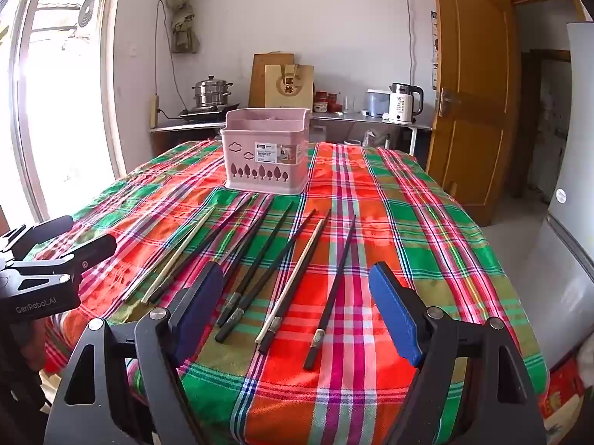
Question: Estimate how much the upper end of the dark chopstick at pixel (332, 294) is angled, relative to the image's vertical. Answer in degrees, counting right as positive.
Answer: 17

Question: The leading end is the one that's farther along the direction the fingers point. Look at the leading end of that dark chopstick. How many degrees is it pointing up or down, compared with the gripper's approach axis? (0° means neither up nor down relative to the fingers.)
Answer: up by 13°

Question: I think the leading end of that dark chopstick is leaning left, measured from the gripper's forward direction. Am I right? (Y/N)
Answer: N

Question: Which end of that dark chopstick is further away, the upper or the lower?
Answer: upper

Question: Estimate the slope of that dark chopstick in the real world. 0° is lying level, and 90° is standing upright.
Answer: 1°

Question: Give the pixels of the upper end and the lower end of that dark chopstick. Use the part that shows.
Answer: (354, 216) and (306, 370)

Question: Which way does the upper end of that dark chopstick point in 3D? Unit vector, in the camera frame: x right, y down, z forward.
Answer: (0.33, -0.50, 0.80)

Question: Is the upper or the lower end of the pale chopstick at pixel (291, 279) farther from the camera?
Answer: upper

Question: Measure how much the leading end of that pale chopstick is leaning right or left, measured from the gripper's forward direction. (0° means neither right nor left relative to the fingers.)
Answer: right by 21°

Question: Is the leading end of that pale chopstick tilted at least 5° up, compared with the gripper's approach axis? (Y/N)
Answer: Y

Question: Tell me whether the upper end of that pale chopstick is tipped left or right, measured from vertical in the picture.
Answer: right

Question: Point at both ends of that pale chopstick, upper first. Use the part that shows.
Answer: (324, 214) and (256, 343)

